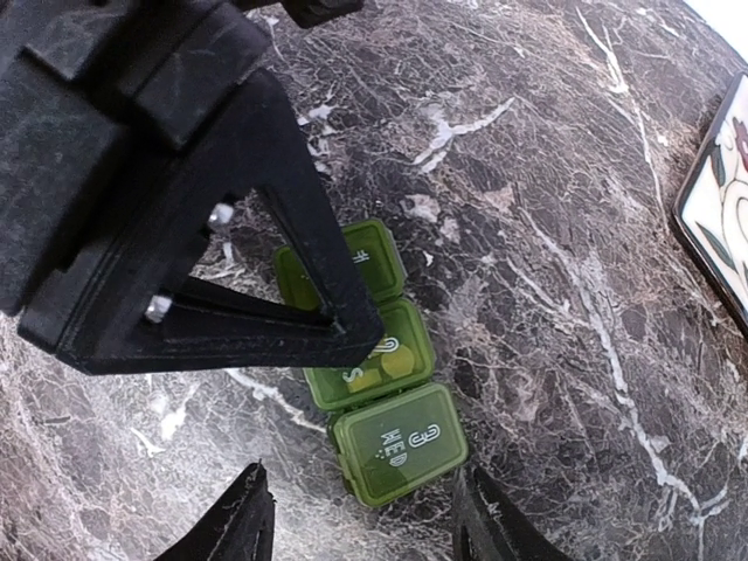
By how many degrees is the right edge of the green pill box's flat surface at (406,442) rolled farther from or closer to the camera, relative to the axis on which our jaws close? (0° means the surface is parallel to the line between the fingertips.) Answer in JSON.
{"direction": "farther", "degrees": 22}

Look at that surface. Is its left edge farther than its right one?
No

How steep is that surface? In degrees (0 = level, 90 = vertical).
21°

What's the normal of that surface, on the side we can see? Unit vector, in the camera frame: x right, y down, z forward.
x=0.39, y=-0.32, z=-0.86

